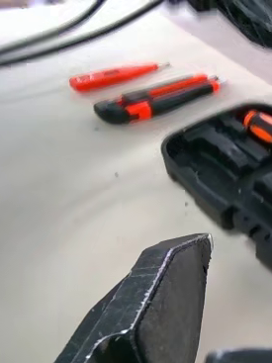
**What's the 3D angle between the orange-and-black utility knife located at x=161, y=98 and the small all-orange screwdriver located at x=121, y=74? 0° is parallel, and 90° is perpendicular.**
2°

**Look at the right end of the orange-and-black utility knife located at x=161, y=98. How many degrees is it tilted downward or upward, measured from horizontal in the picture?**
up by 19°

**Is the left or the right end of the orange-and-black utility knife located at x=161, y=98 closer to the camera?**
left

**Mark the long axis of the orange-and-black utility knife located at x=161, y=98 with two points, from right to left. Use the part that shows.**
x=221, y=78 and x=99, y=120

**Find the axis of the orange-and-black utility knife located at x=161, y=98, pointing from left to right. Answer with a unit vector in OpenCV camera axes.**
(0.83, -0.43, 0.36)

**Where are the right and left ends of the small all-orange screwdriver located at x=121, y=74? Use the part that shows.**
x=168, y=64 and x=70, y=86

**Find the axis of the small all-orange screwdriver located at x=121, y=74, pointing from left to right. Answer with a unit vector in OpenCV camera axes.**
(0.83, -0.40, 0.39)

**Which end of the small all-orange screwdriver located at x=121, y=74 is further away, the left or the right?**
right

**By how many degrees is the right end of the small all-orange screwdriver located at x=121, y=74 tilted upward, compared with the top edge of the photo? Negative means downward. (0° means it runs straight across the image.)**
13

